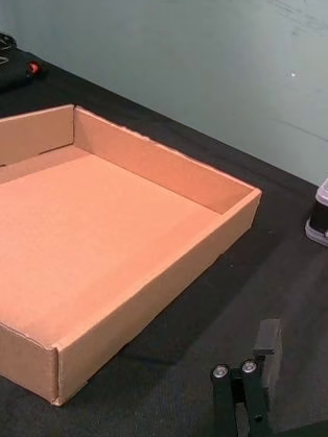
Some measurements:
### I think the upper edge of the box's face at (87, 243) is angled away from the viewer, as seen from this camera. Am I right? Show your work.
Normal (right, down, forward): [0.11, -0.81, -0.58]
Result: Yes.

